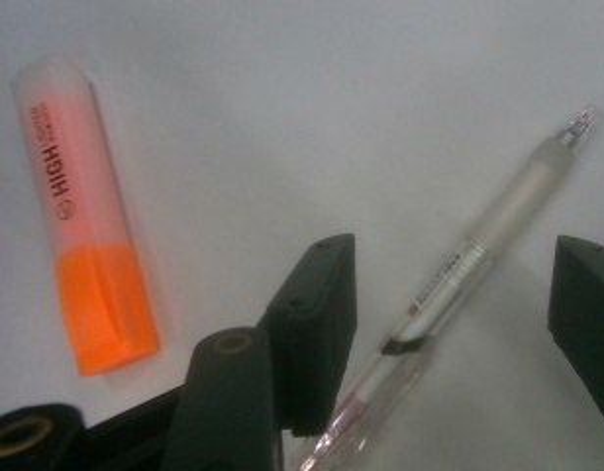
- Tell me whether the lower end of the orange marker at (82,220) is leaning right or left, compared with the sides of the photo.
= right
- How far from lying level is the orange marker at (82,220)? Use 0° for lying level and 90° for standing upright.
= 0°
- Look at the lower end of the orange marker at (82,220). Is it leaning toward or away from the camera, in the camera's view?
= toward
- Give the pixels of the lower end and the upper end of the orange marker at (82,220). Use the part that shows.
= (118,367) and (42,56)
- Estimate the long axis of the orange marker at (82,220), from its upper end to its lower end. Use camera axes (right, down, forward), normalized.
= x=0.31, y=0.90, z=-0.29
